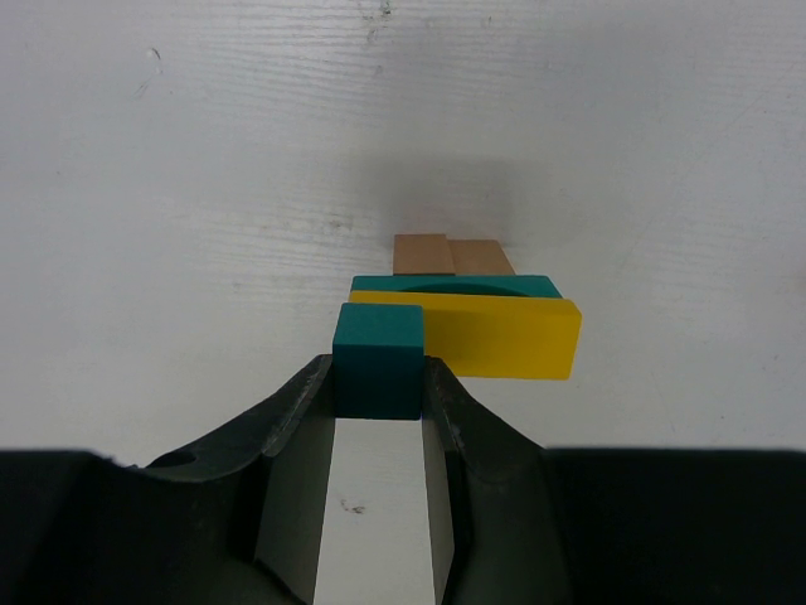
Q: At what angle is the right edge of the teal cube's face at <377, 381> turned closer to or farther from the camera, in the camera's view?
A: closer to the camera by 3°
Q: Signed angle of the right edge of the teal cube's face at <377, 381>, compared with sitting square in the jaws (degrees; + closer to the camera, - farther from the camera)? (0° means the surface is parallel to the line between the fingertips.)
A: 1
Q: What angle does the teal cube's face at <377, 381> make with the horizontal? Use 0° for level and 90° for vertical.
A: 4°
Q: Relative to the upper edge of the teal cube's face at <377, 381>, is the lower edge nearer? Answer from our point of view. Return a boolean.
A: false
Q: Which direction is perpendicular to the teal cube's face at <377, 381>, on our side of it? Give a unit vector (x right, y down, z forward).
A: [0.00, 0.36, -0.93]
